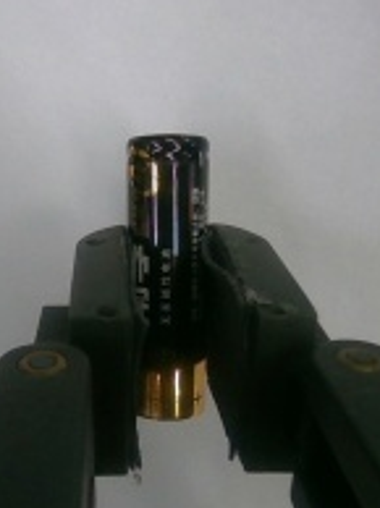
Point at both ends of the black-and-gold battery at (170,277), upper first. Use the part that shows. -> (163,135) and (176,417)
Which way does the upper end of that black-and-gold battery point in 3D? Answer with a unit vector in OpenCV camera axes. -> x=-0.05, y=-1.00, z=-0.09
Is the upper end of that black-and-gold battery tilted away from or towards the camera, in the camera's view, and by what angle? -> towards by 8 degrees
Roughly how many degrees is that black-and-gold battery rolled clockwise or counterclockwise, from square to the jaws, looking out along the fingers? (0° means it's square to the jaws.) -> counterclockwise by 4 degrees
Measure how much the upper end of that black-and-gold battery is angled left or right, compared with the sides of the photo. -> left by 3 degrees
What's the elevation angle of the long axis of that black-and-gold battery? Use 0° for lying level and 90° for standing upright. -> 2 degrees
